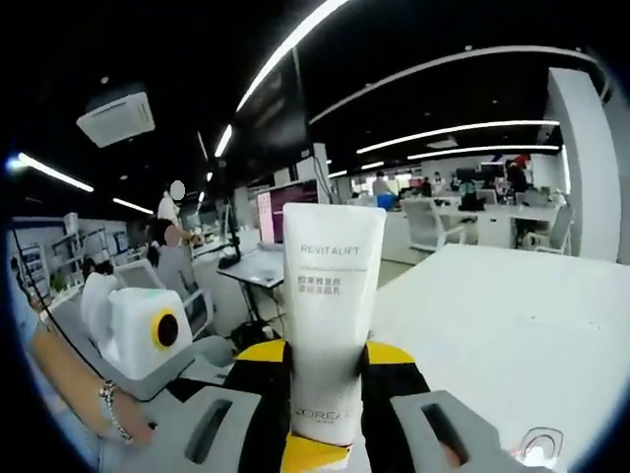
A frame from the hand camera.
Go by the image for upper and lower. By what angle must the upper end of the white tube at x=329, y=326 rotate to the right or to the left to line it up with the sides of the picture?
Turn it to the left by 2°.
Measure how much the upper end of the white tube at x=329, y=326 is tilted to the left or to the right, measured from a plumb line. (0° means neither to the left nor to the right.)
To the right by 12°.
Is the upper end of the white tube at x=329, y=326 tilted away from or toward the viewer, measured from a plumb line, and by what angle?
Away from the viewer by 13°.
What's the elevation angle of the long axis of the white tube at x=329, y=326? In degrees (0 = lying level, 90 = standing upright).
72°.
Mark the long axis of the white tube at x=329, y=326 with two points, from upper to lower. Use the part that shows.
x=333, y=204 and x=324, y=444
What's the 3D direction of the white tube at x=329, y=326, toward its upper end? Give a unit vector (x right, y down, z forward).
[0.03, -1.00, 0.07]
